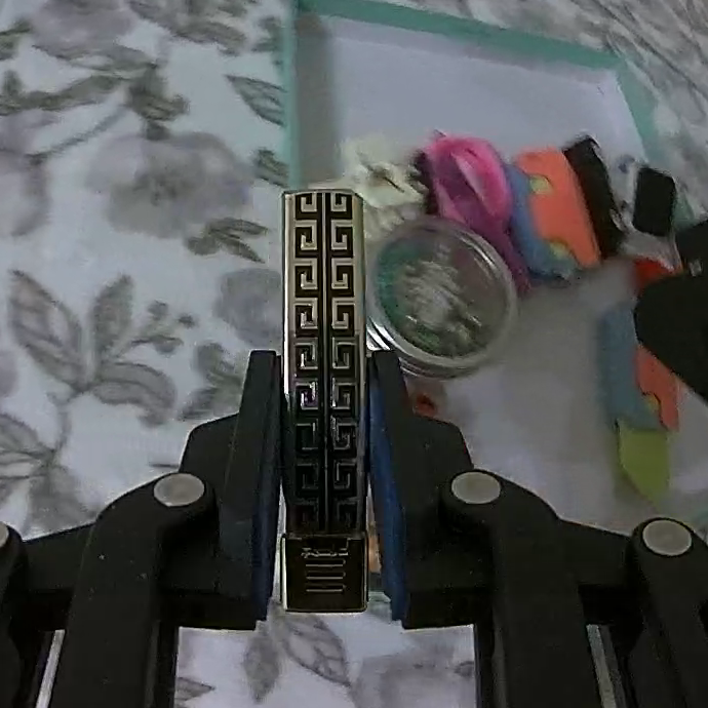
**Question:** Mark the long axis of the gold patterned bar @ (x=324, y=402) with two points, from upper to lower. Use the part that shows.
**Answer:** (x=324, y=190) and (x=324, y=612)

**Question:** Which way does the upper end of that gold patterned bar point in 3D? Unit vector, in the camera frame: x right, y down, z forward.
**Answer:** (-0.01, -0.99, 0.15)

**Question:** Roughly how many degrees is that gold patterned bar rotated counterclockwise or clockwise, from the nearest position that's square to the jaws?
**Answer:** 0 degrees

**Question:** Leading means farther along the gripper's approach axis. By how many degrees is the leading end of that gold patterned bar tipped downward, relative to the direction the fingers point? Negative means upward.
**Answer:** -53

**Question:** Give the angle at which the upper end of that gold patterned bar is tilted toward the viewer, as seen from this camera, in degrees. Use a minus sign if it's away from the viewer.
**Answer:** -5

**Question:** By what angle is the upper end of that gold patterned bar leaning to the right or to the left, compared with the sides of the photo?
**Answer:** 0 degrees

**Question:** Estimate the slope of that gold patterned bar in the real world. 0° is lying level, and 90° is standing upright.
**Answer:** 9 degrees

